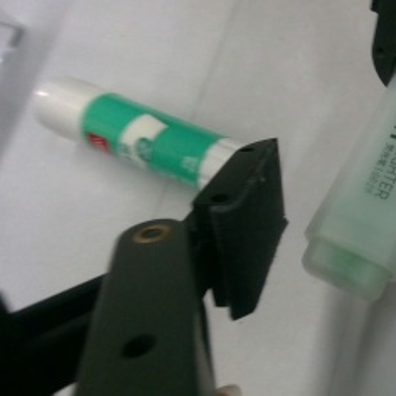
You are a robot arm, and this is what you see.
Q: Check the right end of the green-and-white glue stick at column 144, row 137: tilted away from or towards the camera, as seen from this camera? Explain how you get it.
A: Ends: right column 229, row 171; left column 35, row 93
Axis, left to right (right, down, forward): (0.76, 0.35, -0.54)
Result: Towards.
